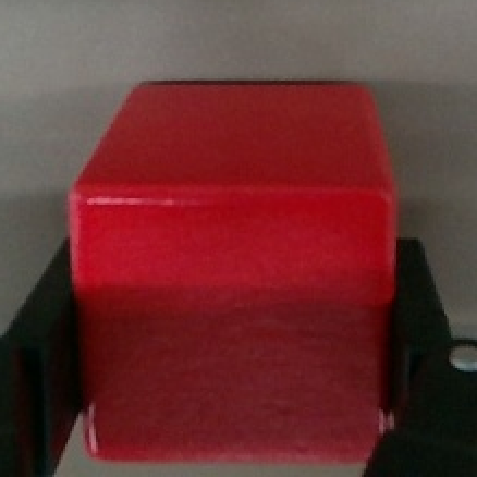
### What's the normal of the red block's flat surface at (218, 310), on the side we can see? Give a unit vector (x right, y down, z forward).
x=-0.06, y=0.44, z=-0.89

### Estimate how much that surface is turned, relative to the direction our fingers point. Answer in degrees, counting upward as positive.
-3

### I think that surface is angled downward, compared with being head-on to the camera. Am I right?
yes

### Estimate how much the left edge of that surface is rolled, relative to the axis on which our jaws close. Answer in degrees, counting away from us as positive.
0

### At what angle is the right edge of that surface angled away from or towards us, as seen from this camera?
towards us by 6 degrees

